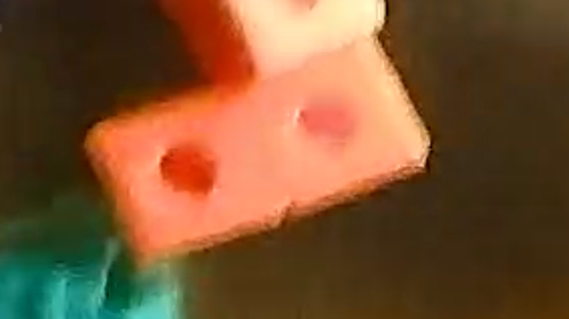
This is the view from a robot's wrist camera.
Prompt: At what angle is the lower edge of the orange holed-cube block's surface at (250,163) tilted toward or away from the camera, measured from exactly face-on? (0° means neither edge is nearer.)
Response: 12° away from the camera.

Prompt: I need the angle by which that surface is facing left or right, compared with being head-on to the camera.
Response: 0°.

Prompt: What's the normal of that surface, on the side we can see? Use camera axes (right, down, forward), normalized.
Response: x=0.02, y=0.20, z=-0.98

